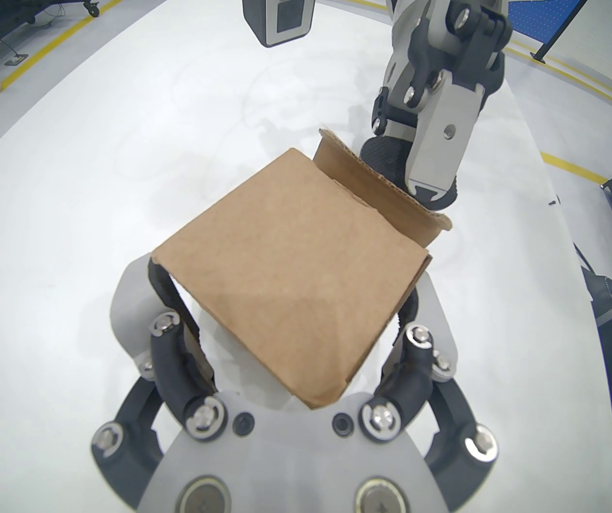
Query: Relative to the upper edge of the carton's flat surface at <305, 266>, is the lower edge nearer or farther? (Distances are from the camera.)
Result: Nearer
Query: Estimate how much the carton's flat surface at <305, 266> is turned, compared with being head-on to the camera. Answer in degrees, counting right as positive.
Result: 14
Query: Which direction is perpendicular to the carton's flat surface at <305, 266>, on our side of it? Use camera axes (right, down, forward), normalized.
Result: x=0.23, y=-0.40, z=-0.89
